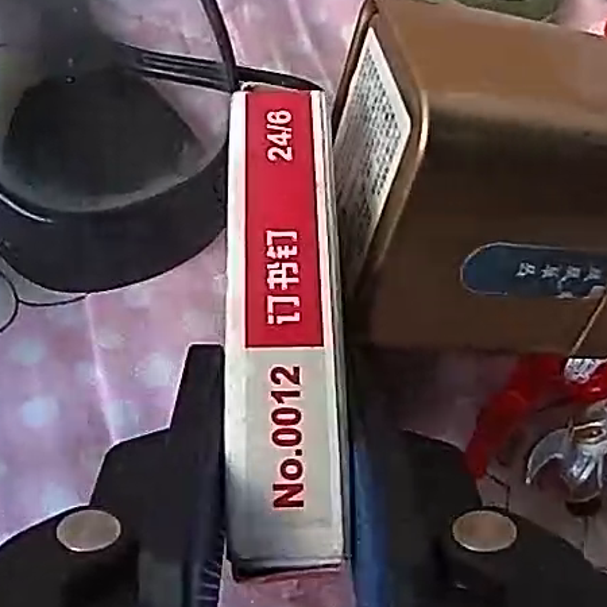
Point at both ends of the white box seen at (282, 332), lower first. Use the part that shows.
(287, 574) and (277, 87)
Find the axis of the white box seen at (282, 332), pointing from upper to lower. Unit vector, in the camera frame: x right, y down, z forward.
(0.03, 0.93, -0.37)
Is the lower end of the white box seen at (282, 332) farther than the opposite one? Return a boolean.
false
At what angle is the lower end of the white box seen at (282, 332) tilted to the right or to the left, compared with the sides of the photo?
1 deg to the right
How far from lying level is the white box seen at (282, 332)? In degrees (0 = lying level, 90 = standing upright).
1 deg
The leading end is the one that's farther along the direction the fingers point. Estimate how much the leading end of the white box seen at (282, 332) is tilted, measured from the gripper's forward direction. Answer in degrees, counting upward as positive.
43
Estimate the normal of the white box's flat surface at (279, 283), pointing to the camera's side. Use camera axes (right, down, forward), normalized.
(0.05, -0.39, -0.92)
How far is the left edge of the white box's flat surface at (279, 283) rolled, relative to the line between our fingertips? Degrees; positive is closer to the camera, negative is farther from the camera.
1
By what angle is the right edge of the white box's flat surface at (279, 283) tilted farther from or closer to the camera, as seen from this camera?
2 deg farther from the camera
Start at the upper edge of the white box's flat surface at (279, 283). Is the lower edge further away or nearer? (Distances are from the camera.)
nearer
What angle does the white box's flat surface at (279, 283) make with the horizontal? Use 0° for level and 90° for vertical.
14 deg
